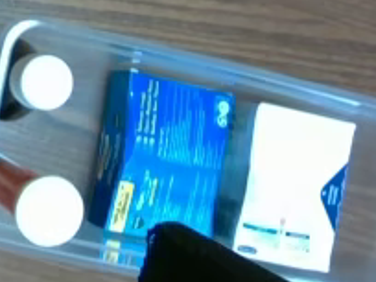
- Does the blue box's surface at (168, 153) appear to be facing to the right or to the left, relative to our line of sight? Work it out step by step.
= Normal (right, down, forward): [0.59, 0.04, -0.81]
Result: to the right
